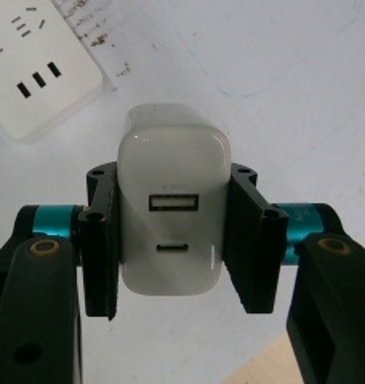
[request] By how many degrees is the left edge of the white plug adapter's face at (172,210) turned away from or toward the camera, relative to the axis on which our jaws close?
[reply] away by 1 degree
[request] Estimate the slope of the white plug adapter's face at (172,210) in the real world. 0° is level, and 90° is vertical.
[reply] 19 degrees
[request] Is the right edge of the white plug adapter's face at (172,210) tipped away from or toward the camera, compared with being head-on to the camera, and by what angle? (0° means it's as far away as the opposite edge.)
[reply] away by 5 degrees
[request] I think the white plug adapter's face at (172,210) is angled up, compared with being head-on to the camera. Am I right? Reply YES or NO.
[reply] NO
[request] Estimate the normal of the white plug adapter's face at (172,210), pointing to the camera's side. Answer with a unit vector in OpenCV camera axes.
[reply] (0.11, 0.30, -0.95)
